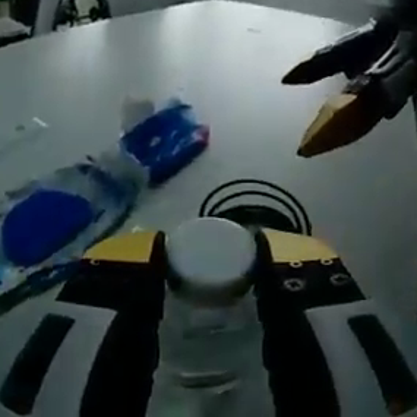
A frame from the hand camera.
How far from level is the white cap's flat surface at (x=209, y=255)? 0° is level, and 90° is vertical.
2°

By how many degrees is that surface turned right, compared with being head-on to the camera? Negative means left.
-3

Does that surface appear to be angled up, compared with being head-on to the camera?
Yes

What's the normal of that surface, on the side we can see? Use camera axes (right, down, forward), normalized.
[-0.04, -0.69, -0.73]

